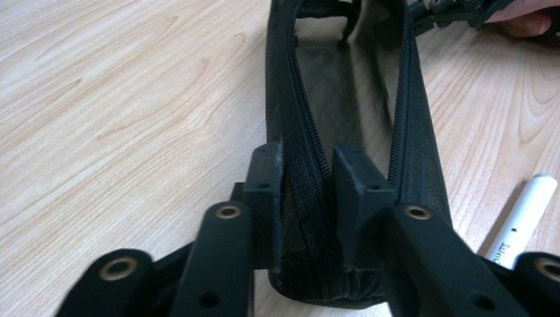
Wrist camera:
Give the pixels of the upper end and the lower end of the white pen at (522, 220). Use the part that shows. (548, 175) and (498, 264)
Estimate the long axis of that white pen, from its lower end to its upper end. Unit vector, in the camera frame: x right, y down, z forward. x=0.70, y=-0.61, z=0.36
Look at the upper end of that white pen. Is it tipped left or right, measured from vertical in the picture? right
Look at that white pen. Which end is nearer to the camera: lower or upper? lower
